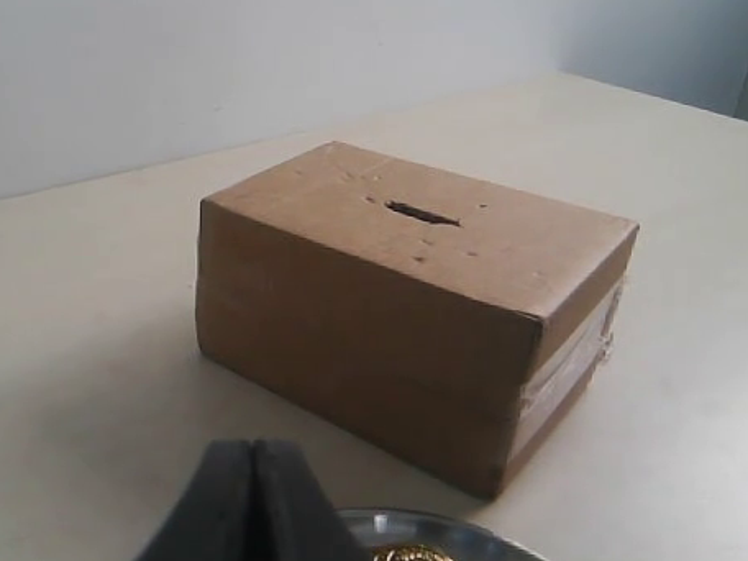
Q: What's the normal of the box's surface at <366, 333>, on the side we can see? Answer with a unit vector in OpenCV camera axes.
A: x=-0.52, y=0.39, z=-0.76
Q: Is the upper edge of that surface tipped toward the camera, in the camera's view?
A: Yep.
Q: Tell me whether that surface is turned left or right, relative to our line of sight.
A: Left.
